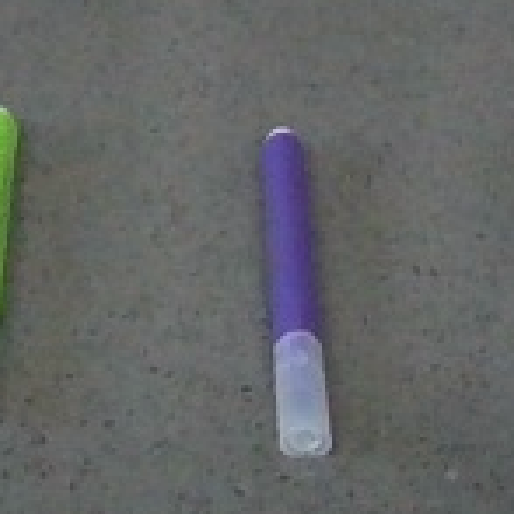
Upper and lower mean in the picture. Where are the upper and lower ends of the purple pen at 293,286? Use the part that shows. 281,127 and 305,454
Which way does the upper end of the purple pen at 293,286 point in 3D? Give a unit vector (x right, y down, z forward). x=-0.03, y=-0.71, z=0.70
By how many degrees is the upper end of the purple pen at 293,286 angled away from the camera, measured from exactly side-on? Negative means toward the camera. 44
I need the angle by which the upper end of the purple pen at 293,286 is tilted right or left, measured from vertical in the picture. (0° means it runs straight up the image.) Left by 4°
